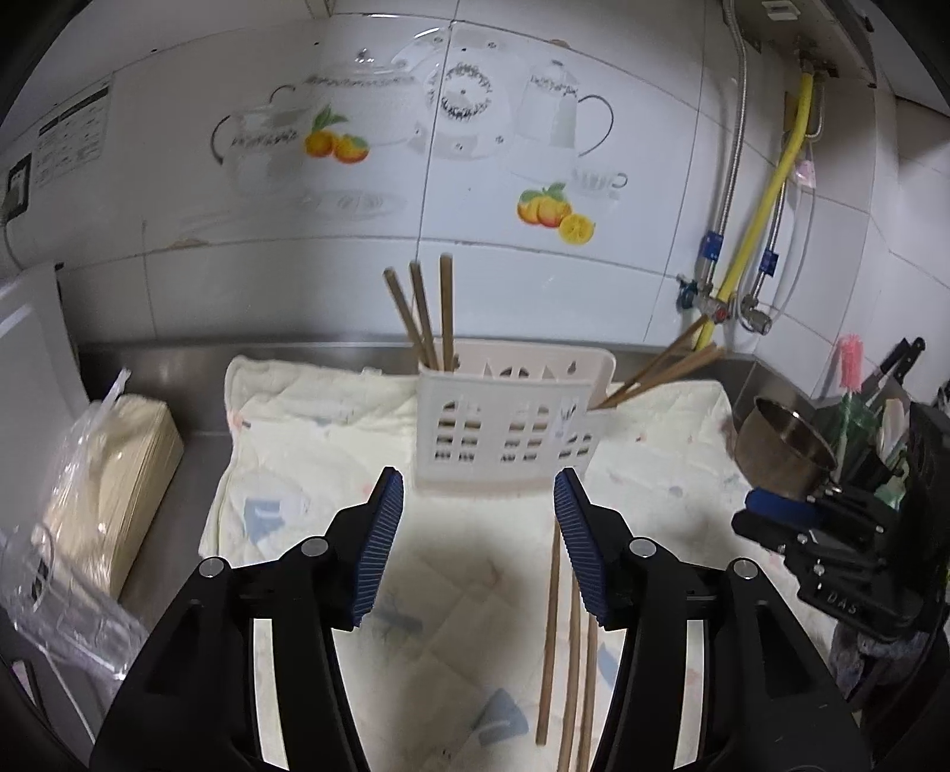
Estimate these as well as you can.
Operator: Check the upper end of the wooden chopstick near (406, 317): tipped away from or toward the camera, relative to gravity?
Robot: toward the camera
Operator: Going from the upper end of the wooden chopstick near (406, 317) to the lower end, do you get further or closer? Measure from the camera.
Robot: further
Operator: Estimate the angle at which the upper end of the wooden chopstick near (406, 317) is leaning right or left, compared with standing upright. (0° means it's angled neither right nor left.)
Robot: 21° left
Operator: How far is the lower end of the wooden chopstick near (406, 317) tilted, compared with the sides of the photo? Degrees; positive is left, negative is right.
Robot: -22
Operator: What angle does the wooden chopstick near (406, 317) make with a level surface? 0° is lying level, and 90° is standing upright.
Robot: 64°
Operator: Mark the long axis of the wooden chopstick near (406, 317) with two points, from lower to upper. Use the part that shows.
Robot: (426, 366) and (387, 268)
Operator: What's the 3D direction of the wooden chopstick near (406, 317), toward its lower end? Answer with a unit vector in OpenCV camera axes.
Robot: [0.18, 0.63, 0.75]
